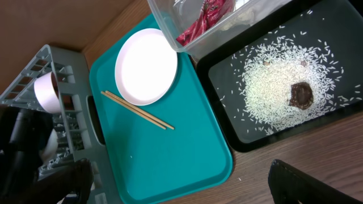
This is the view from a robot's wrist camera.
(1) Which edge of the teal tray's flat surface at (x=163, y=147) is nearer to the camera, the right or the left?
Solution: the right edge
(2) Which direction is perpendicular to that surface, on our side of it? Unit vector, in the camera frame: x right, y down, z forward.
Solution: (-0.46, -0.07, -0.89)
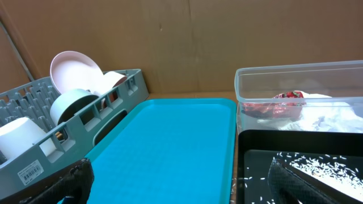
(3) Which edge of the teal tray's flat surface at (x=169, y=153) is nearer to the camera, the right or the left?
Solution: the right edge
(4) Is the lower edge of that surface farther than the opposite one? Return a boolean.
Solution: false
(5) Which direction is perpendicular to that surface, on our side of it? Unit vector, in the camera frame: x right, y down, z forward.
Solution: (-0.14, -0.89, -0.43)
